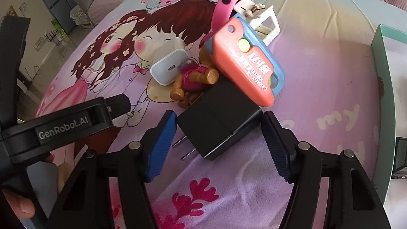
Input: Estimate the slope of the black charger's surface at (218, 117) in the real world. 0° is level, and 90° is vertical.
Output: 4 degrees
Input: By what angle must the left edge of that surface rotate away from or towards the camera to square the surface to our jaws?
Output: turn it towards the camera by 15 degrees
